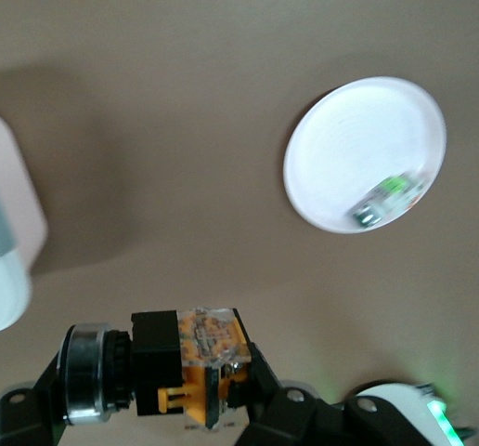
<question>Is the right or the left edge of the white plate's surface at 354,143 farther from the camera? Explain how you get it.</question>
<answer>Normal (right, down, forward): [0.14, 0.42, -0.90]
Result: Right</answer>
